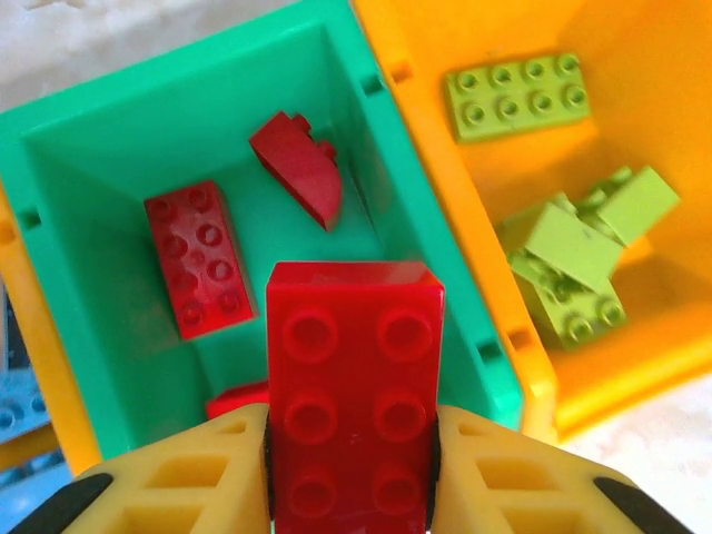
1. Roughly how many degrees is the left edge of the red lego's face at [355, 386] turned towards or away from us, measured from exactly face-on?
3 degrees towards
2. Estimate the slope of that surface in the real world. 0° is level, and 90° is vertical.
14 degrees
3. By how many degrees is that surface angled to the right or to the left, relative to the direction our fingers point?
2 degrees right
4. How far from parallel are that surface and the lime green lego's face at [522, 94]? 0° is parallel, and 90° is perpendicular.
11 degrees
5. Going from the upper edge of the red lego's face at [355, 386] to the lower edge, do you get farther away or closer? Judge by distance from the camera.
Farther away
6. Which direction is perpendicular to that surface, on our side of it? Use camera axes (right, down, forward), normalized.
[0.04, 0.17, -0.99]
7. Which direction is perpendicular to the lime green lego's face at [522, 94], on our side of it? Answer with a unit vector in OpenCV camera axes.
[0.02, -0.02, -1.00]
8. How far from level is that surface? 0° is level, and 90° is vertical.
3 degrees
